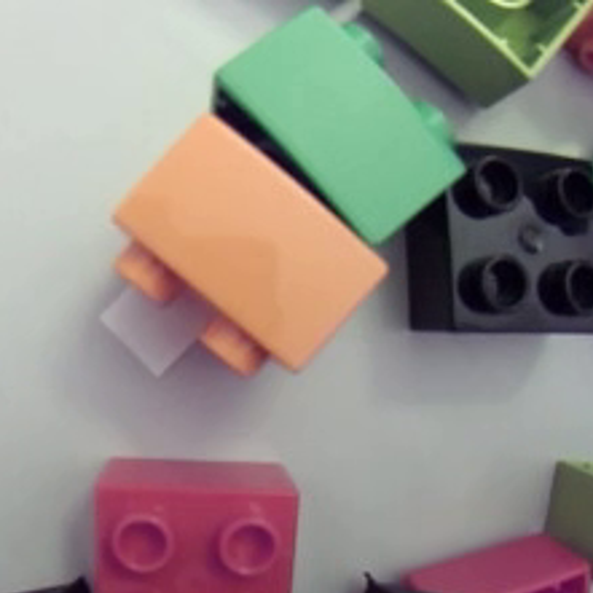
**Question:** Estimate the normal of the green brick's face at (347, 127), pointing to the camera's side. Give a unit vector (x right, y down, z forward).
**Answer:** [0.17, -0.05, -0.98]

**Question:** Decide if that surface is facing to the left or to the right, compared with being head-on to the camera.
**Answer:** to the right

